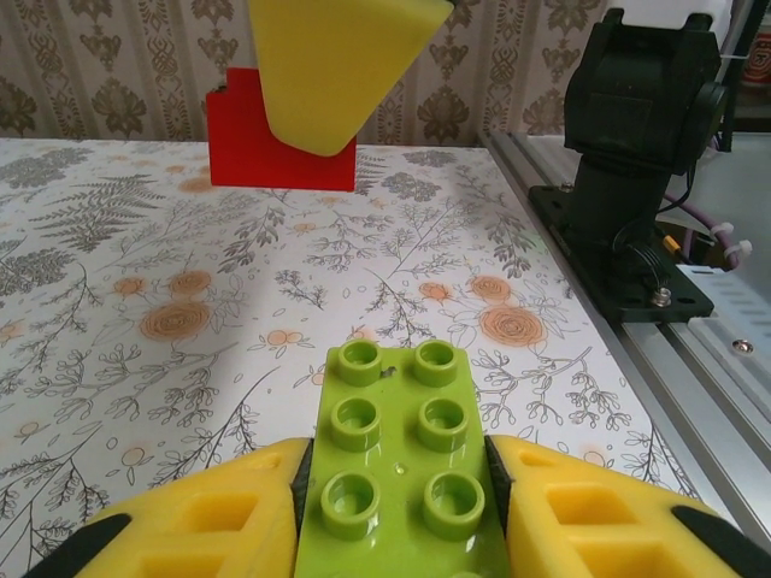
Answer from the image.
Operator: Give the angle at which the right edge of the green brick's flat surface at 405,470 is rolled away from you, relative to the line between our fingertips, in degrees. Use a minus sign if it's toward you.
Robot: 3
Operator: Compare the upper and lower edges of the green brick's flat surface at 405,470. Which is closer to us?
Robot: The lower edge.
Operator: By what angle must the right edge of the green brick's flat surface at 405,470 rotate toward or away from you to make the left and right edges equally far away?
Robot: Turn it 4° toward me.
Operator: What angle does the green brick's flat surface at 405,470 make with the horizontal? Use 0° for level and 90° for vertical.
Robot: 1°.
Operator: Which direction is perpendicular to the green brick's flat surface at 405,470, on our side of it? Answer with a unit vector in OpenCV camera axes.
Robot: (0.03, -0.83, -0.56)
